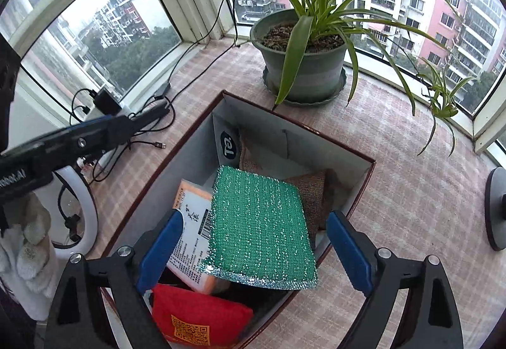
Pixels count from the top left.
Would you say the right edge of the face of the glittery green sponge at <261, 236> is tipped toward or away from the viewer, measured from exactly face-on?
Away from the viewer.
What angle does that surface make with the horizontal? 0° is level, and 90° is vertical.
41 degrees.
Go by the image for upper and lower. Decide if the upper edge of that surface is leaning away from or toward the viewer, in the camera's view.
Away from the viewer.
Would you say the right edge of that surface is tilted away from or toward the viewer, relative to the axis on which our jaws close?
Away from the viewer.
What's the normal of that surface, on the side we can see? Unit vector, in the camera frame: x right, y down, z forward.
(0.27, -0.75, -0.60)
